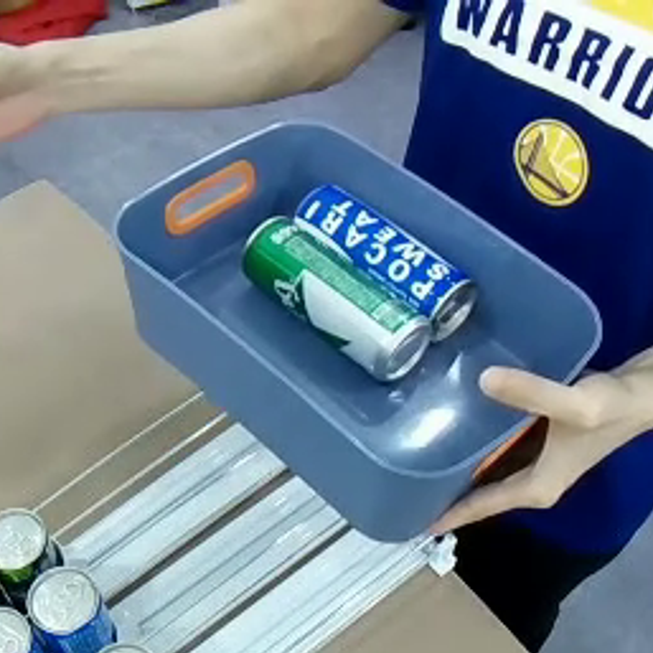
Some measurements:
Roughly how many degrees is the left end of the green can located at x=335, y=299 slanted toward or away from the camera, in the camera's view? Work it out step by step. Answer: Ends: left x=252, y=238; right x=417, y=363
Axis, right to left (right, down, forward): [-0.71, -0.57, 0.41]
Result: 25° away from the camera.
